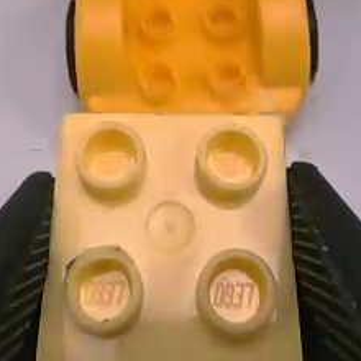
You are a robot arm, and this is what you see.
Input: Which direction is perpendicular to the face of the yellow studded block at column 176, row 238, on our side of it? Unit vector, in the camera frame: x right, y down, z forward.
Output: (-0.01, -0.28, -0.96)
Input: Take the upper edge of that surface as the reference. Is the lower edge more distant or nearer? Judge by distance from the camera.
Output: Nearer.
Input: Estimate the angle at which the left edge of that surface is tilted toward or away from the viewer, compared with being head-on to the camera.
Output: 1 degree away.
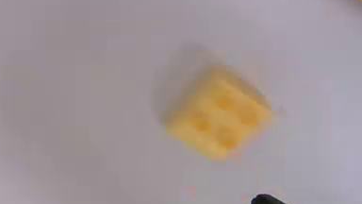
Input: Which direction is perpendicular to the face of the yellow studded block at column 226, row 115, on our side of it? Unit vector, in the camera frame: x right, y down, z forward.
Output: (0.04, 0.49, -0.87)
